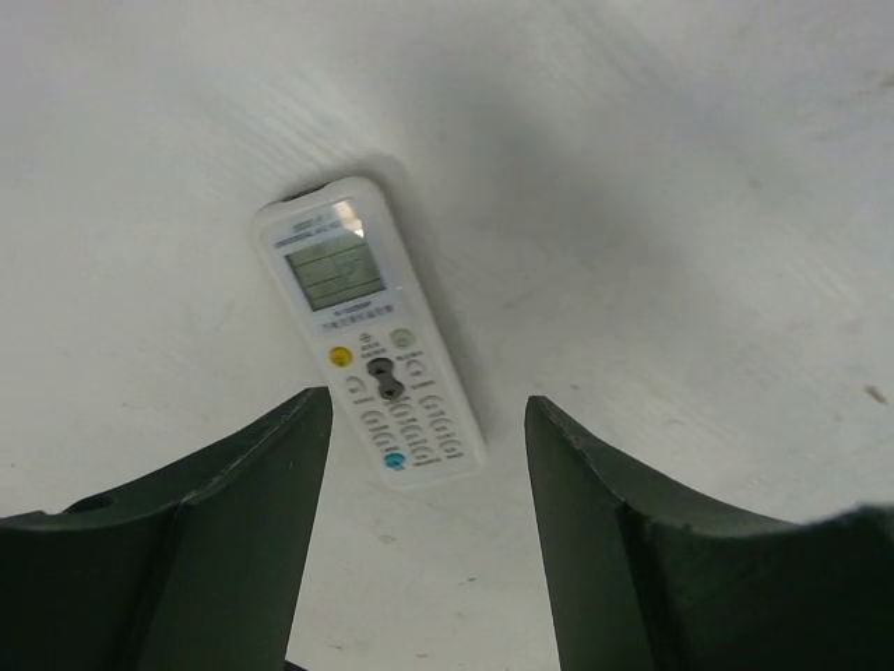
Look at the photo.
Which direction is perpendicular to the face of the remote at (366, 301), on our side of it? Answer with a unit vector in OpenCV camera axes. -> (0.09, 0.42, -0.90)
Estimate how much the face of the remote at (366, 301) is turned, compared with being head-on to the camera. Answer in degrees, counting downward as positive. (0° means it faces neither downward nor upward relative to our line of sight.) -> 21
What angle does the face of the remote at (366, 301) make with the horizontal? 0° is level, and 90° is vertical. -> 10 degrees.
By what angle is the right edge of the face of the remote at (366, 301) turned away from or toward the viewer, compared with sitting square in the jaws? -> Away by 6 degrees.
